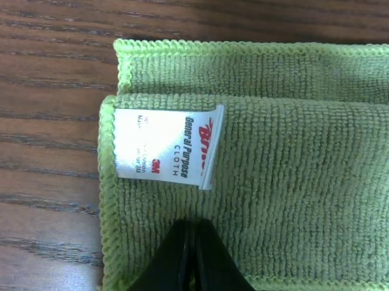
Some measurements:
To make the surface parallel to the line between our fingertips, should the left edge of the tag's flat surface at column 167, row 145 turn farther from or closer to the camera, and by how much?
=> Turn it 5 degrees closer to the camera.
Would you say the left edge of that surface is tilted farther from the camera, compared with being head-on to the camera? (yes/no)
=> Yes.
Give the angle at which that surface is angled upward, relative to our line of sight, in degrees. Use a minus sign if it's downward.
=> -12
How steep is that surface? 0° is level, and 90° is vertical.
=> 16 degrees.
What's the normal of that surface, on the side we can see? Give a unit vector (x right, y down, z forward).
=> [-0.07, 0.21, -0.98]
